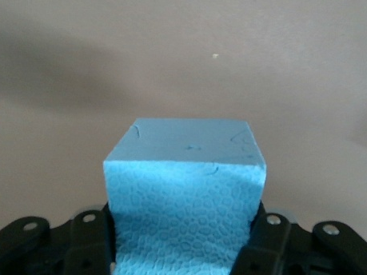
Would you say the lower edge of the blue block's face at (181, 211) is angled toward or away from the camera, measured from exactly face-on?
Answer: Away
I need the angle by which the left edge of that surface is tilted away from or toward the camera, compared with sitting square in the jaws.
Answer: 0 deg
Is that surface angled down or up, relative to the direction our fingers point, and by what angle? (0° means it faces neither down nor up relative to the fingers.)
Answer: Down by 7 deg
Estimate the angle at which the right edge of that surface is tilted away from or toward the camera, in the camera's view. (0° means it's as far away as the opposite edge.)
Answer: Toward by 6 deg
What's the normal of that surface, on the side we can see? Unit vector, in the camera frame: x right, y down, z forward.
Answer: [-0.08, 0.37, -0.93]
